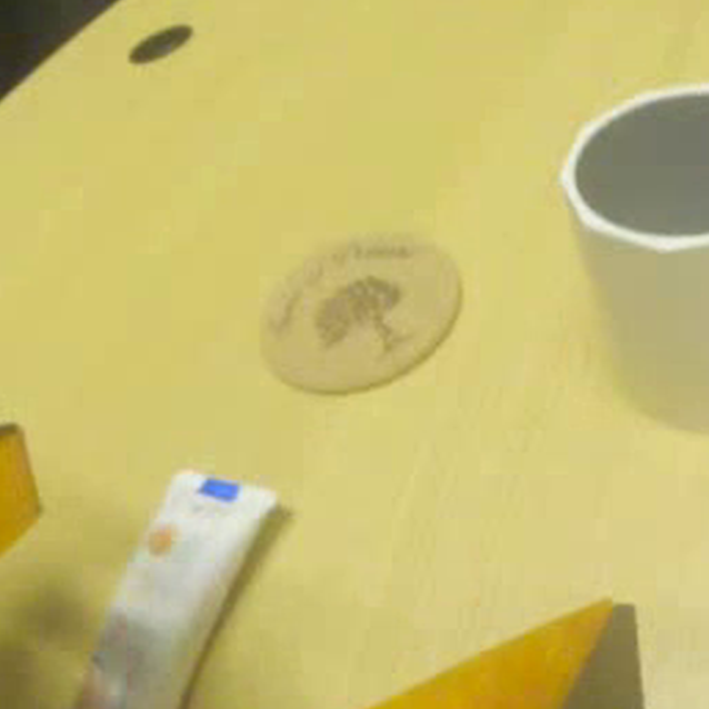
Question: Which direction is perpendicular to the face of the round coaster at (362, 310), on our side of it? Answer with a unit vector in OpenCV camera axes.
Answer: x=-0.35, y=-0.61, z=-0.71

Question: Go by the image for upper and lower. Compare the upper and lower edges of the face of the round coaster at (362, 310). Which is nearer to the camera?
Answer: Lower.

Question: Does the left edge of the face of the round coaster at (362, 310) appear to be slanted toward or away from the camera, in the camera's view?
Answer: Away.

